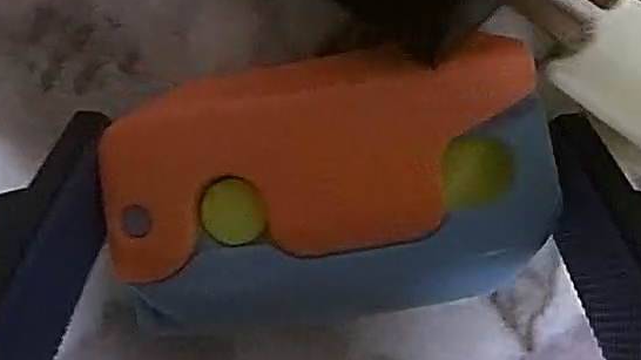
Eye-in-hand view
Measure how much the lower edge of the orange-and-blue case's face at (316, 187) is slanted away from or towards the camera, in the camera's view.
6 deg away from the camera
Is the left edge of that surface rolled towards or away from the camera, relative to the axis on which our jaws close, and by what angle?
5 deg away from the camera
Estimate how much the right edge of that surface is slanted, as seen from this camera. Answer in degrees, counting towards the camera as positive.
5
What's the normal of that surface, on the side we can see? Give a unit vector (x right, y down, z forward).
[-0.08, 0.09, -0.99]
